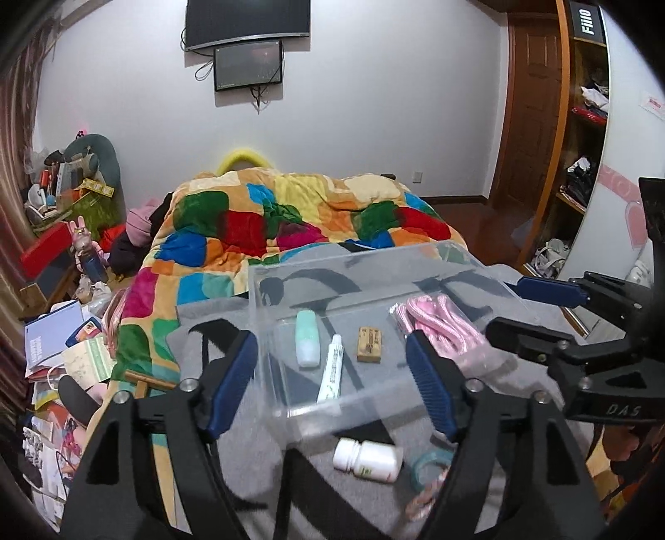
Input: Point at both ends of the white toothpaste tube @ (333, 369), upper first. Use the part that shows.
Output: (338, 334) and (328, 404)
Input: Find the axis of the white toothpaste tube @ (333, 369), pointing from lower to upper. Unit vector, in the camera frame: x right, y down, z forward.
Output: [0.12, -0.61, 0.78]
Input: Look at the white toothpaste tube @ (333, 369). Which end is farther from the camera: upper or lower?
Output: Upper
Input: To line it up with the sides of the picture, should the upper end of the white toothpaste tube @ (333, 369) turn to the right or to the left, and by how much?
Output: Turn it 8 deg left
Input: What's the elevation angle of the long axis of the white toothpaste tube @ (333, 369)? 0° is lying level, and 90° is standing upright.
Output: 2 deg
